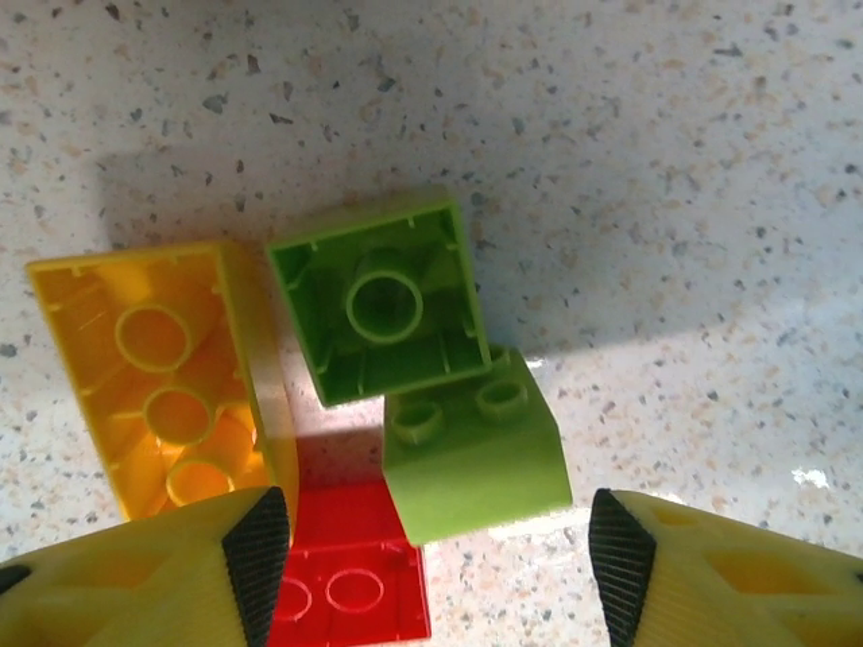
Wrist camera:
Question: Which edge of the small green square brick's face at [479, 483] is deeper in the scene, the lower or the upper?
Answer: Lower

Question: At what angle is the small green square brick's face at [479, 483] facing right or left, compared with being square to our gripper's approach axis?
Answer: Right by 5 degrees

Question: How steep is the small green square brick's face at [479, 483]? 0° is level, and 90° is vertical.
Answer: 0 degrees

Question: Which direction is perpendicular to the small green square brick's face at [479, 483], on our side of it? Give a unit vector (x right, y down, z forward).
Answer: (0.06, 0.38, -0.92)

